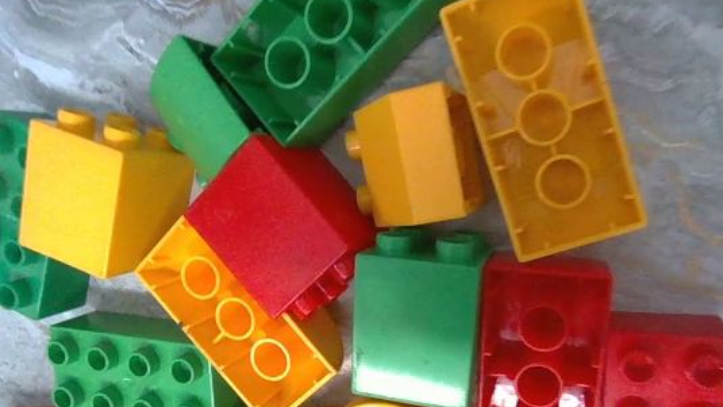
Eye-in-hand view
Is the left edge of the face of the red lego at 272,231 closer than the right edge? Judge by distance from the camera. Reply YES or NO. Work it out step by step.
Normal (right, down, forward): (-0.34, 0.10, -0.94)
Result: NO

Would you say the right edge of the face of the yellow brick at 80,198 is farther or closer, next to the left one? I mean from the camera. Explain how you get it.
Normal (right, down, forward): (-0.35, 0.10, -0.93)
Result: closer

